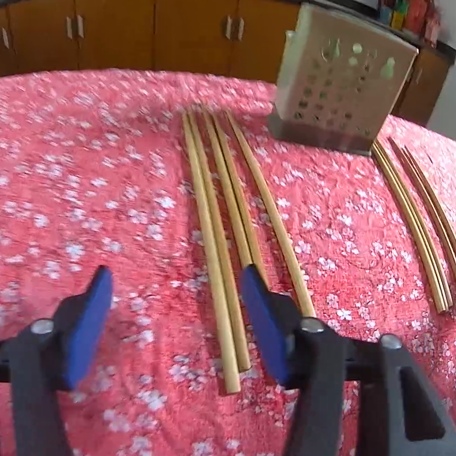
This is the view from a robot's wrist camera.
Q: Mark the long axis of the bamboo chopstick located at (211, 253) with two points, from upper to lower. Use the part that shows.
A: (184, 113) and (234, 393)
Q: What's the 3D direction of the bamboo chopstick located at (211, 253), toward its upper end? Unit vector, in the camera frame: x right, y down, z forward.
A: (-0.19, -0.78, 0.60)
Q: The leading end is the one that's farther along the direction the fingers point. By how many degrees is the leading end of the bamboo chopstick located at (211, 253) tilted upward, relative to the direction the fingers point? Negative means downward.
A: 31
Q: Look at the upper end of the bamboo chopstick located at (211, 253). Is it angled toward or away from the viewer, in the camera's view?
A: Away
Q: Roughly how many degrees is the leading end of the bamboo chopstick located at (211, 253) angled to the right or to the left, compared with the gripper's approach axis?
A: 5 degrees left
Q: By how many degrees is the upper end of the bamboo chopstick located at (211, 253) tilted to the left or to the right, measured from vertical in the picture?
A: 10 degrees left
